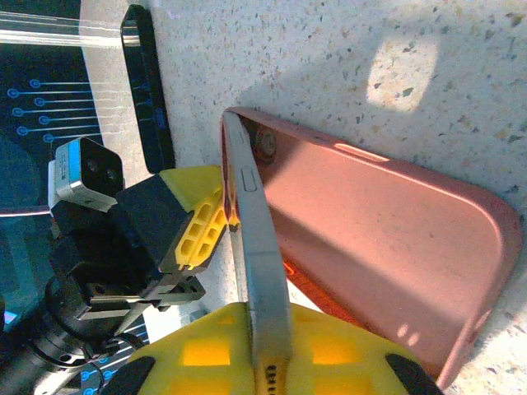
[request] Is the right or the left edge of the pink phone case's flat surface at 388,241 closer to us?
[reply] The right edge
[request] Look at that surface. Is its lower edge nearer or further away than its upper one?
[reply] Further away
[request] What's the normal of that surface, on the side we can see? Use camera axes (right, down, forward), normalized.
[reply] [-0.82, 0.23, -0.52]
